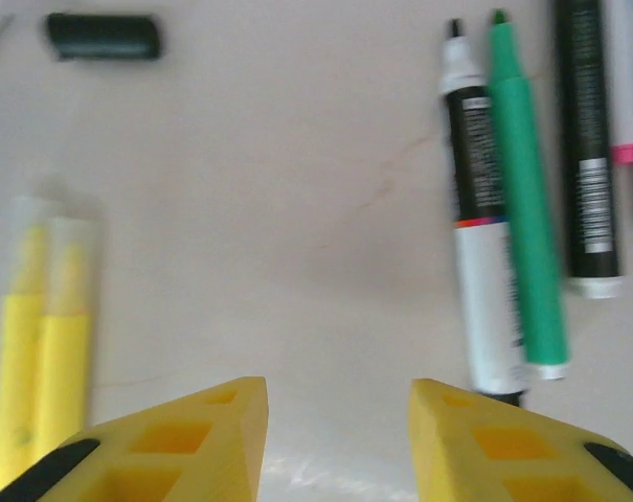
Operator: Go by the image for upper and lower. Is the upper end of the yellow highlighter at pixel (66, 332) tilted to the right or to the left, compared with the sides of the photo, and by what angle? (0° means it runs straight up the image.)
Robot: right by 4 degrees
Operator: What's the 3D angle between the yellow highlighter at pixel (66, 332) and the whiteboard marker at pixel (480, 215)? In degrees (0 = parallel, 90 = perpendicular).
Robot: 11 degrees
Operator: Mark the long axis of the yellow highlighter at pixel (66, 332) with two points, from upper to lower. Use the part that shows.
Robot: (73, 219) and (57, 457)
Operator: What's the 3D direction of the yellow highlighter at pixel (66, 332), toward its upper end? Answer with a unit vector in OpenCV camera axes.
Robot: x=0.04, y=-1.00, z=0.04
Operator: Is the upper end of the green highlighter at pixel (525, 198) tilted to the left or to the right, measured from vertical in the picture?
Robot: left
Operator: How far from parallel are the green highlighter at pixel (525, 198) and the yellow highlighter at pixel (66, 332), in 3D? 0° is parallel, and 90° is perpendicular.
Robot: 10 degrees
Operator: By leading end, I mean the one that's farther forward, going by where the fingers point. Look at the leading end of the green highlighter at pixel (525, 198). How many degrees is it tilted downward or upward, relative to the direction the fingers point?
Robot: up by 63 degrees
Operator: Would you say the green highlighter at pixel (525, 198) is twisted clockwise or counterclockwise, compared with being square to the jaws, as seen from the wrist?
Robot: CCW
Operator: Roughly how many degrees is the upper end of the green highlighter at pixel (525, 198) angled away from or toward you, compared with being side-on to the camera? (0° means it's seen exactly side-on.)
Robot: away by 4 degrees
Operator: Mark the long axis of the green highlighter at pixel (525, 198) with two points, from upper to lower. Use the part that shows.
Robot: (498, 10) and (550, 379)
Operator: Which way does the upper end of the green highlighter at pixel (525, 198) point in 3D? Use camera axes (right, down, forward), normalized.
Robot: x=-0.14, y=-0.99, z=0.01
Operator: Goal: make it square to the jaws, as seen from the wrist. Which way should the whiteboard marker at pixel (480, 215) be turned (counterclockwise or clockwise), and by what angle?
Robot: turn it CW by 8 degrees
